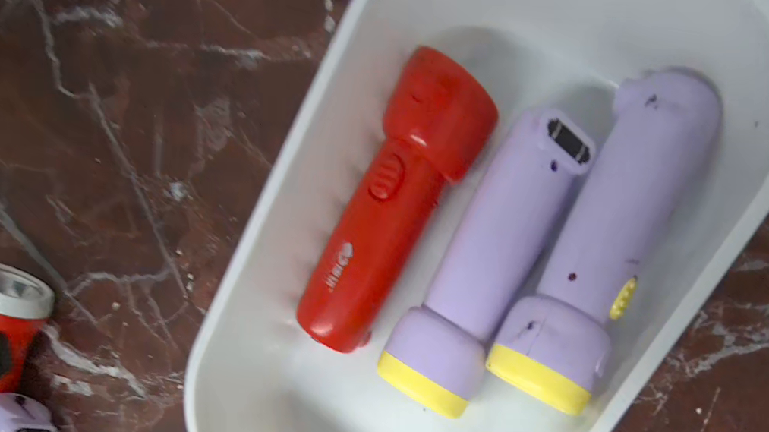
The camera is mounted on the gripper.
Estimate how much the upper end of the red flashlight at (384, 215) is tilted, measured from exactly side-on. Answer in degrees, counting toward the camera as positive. 0
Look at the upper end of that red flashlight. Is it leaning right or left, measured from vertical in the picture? right
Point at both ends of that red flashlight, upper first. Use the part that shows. (463, 69) and (317, 340)
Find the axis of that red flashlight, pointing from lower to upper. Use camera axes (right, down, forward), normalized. [0.54, -0.84, -0.01]
